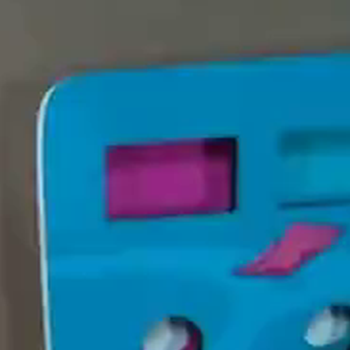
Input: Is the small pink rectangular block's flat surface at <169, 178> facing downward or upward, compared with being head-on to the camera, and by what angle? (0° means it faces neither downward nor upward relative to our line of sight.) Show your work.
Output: Normal (right, down, forward): [0.28, 0.03, -0.96]
Result: 2 degrees down
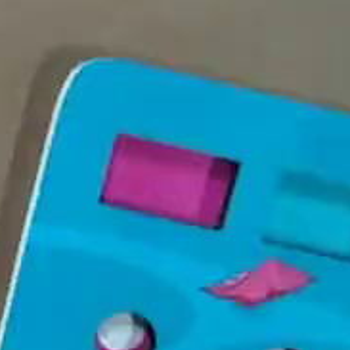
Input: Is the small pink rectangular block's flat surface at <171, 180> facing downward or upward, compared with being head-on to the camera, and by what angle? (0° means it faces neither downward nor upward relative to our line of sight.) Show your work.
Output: Normal (right, down, forward): [0.28, 0.07, -0.96]
Result: 4 degrees down
